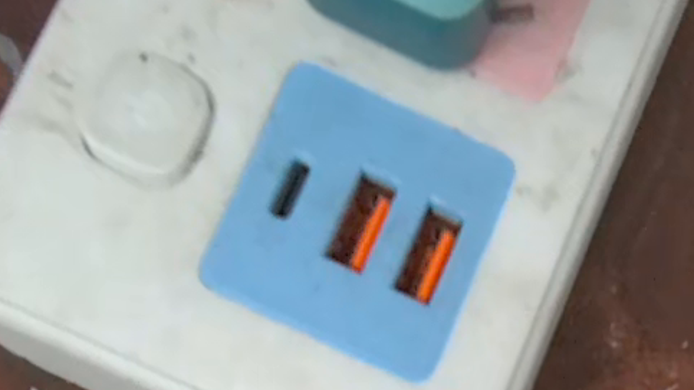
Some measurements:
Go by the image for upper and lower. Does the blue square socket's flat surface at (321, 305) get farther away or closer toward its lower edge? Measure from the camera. Closer
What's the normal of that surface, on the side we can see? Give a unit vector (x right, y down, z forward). [-0.06, -0.45, -0.89]
